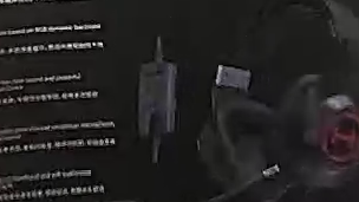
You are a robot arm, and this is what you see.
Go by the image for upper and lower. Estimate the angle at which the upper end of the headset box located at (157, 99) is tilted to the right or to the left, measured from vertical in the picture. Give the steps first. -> Ends: upper (160, 37); lower (154, 162)
Result: 3° right.
